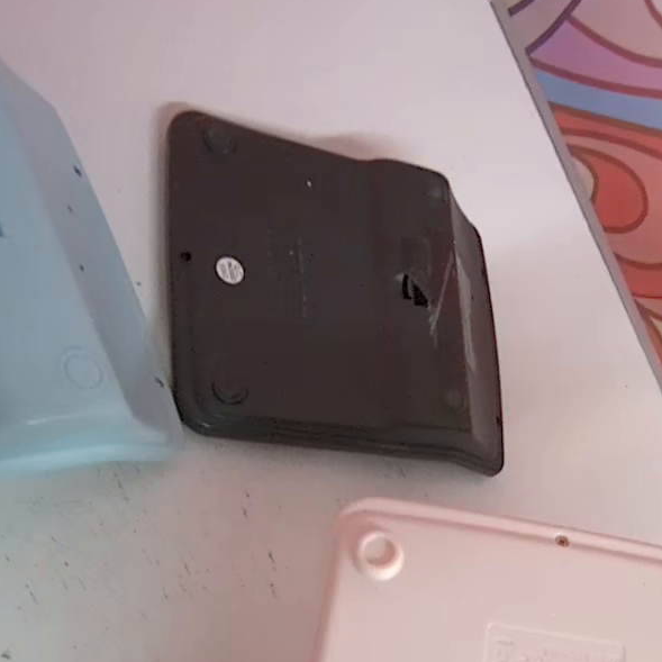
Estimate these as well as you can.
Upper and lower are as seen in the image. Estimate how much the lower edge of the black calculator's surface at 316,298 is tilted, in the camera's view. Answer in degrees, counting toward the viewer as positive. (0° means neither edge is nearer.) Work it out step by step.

Normal (right, down, forward): x=0.22, y=-0.45, z=-0.86
Result: 30

